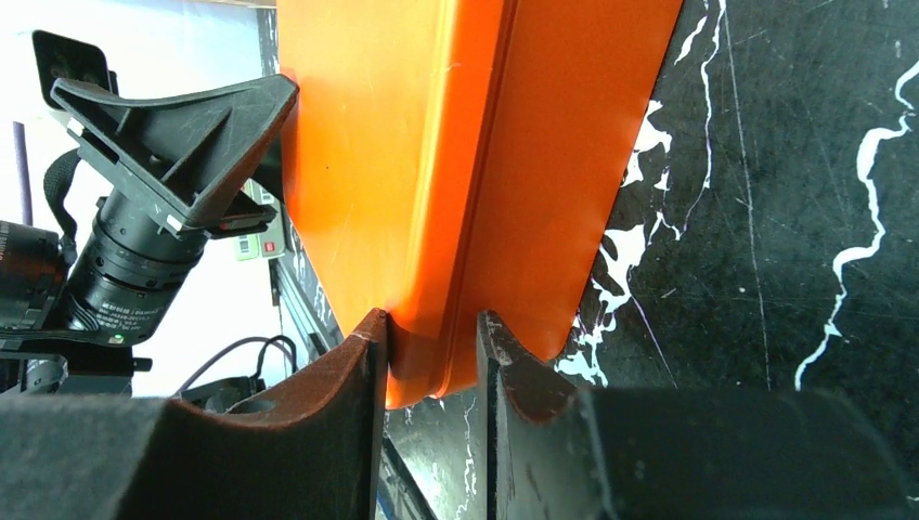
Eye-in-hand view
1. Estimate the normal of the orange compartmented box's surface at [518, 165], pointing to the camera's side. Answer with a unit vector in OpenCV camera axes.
(0.44, 0.47, -0.76)
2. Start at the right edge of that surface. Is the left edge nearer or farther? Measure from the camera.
Nearer
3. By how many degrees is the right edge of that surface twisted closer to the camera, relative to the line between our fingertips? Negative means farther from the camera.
-26
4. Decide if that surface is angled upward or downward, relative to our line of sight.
Down
